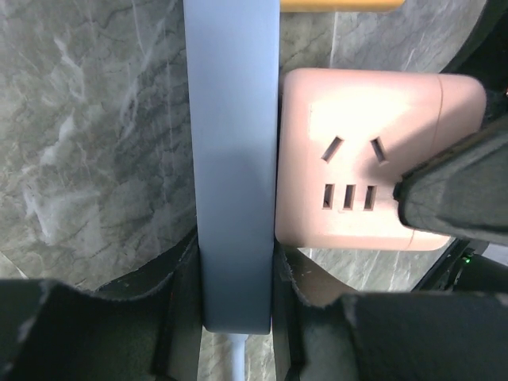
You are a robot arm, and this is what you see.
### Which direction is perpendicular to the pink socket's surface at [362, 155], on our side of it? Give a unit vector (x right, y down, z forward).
[-0.05, 0.30, -0.95]

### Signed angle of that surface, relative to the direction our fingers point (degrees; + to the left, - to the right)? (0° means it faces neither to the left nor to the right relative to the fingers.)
3

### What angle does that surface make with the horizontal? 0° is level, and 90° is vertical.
39 deg

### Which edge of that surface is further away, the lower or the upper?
lower

